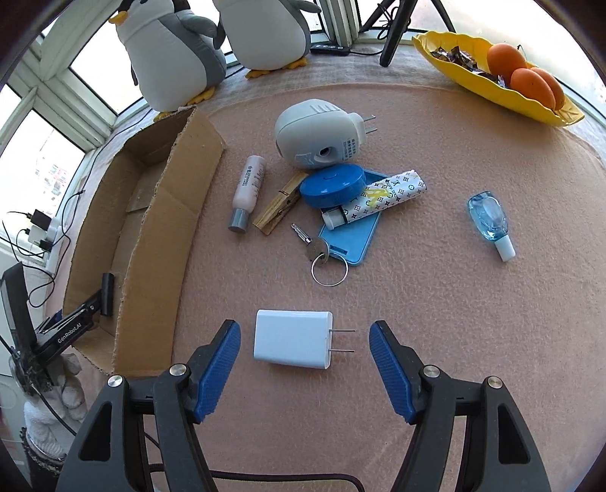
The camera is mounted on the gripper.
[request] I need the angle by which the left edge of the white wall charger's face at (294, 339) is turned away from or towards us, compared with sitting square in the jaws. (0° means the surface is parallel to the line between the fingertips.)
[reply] 14 degrees away
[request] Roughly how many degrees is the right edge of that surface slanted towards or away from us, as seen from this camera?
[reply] 16 degrees towards
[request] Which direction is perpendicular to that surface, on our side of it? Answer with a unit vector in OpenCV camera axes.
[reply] [-0.24, -0.34, -0.91]
